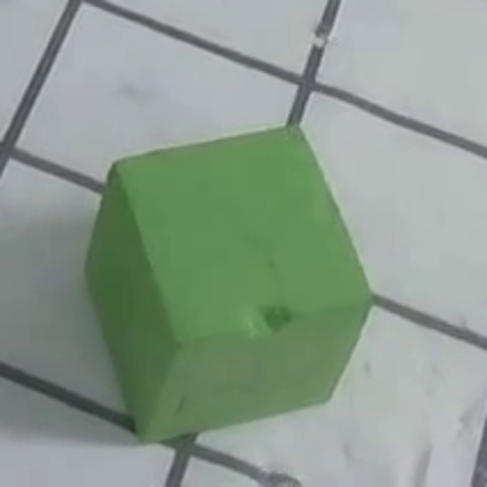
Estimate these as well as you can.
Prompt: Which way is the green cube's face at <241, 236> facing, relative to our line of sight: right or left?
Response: Right.

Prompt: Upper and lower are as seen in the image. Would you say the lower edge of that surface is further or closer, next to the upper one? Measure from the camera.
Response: Closer.

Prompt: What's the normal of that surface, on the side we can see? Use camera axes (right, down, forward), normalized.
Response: [0.19, -0.51, -0.84]

